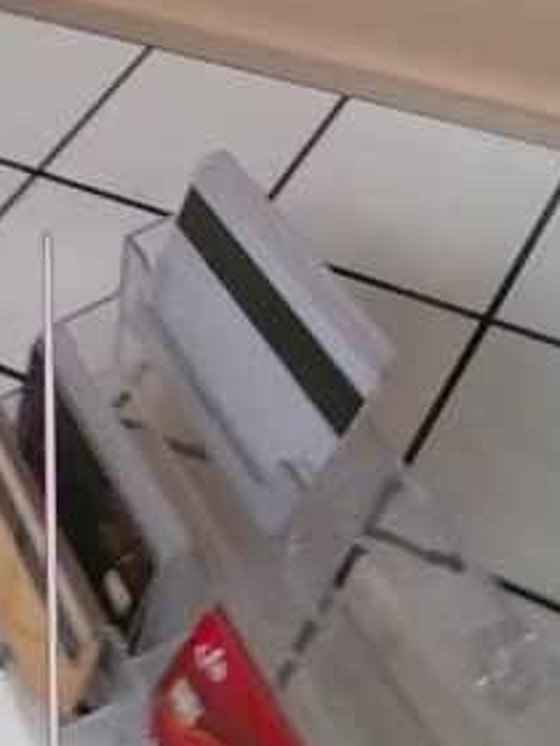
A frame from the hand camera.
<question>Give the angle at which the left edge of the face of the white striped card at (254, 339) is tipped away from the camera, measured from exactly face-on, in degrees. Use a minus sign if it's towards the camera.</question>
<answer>49</answer>
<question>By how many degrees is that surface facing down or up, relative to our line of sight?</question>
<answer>Up by 1 degree</answer>
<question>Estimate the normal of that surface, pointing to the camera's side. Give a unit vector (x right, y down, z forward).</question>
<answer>(-0.73, 0.00, -0.68)</answer>
